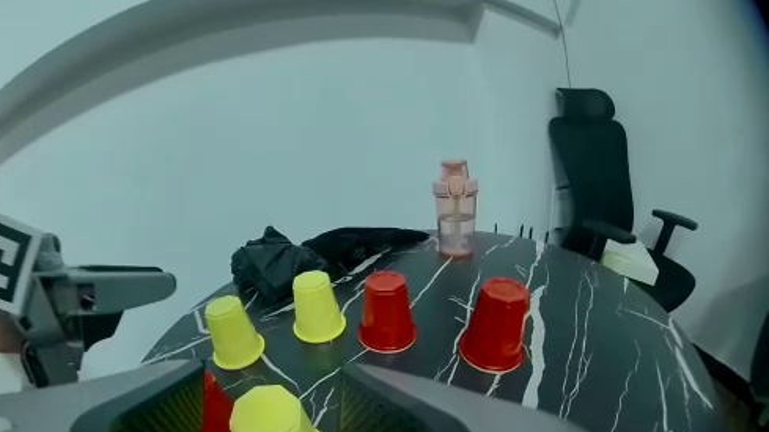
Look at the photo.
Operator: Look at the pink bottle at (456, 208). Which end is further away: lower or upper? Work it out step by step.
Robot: Ends: lower (455, 257); upper (454, 160)
Axis, upper to lower (right, down, forward): x=0.11, y=0.93, z=0.36
Result: the lower end
